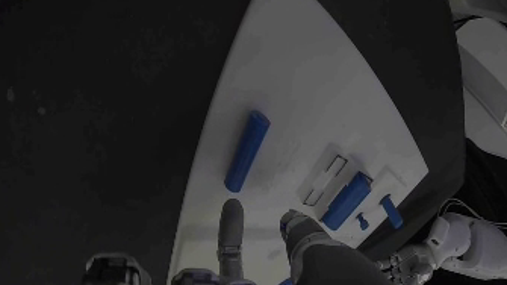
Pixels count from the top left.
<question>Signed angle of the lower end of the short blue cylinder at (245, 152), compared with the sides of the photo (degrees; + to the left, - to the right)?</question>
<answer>23</answer>
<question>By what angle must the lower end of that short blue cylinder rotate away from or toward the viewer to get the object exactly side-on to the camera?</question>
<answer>Turn it 27° toward the viewer.</answer>
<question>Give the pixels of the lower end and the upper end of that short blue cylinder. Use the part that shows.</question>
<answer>(230, 191) and (262, 114)</answer>
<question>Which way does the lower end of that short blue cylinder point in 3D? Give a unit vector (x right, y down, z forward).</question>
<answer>[-0.44, 0.81, 0.39]</answer>
